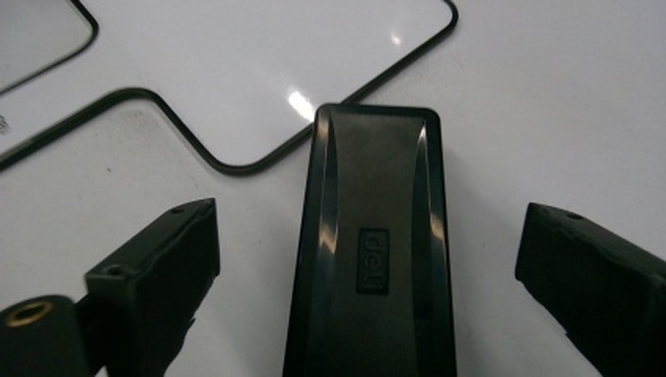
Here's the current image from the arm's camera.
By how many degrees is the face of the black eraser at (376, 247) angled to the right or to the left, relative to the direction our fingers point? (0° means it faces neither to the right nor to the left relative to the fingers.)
left by 3°
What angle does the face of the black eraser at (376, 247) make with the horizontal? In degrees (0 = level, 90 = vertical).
1°
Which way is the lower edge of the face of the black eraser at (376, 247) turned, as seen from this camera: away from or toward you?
toward
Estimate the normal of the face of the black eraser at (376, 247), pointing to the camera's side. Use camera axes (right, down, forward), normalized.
[-0.03, -0.43, -0.90]
